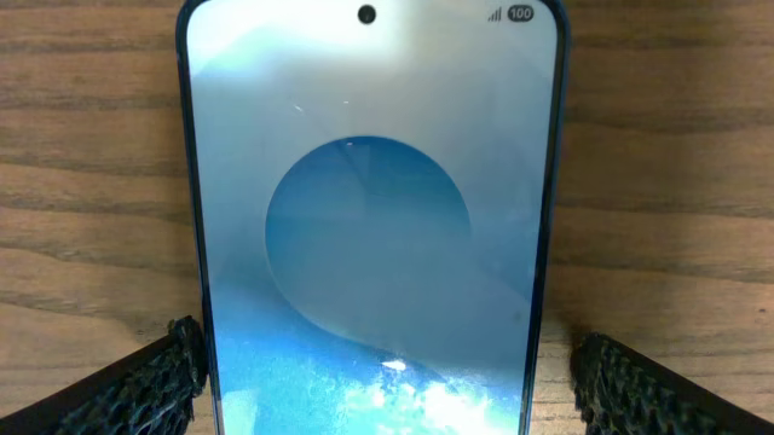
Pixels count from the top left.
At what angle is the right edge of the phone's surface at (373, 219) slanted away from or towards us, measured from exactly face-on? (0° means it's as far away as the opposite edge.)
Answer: Towards by 3 deg.
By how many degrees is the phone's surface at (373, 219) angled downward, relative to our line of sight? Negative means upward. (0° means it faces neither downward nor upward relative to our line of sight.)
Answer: 12
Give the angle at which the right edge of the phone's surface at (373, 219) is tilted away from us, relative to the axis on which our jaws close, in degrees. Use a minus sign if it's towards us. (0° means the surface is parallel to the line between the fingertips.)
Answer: 0
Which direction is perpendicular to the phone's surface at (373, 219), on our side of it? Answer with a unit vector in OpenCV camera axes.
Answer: (-0.02, 0.21, -0.98)
